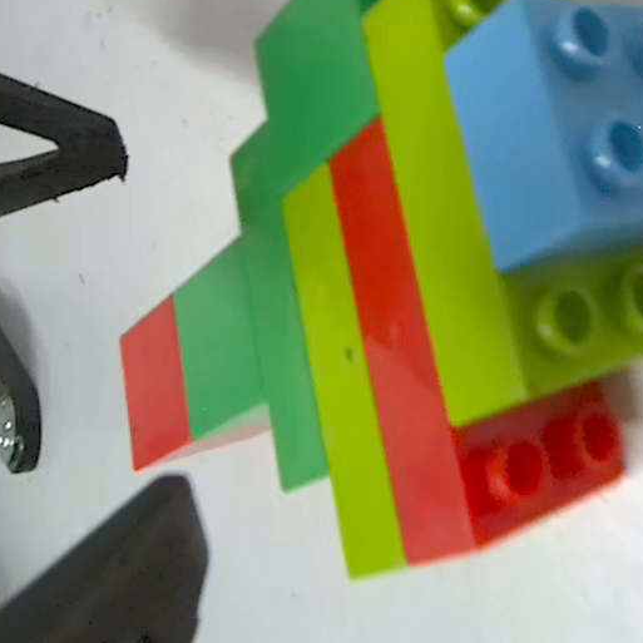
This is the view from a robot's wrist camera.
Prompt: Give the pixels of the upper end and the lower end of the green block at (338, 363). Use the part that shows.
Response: (301, 171) and (379, 576)

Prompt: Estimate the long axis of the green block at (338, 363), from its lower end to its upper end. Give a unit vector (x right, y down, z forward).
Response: (-0.23, -0.96, 0.14)

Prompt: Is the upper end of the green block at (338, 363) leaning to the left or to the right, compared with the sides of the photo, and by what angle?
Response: 11 degrees left.

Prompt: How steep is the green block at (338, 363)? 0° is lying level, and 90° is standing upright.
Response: 0 degrees.

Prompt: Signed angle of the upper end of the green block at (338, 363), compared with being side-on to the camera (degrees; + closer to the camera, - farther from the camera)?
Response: -6

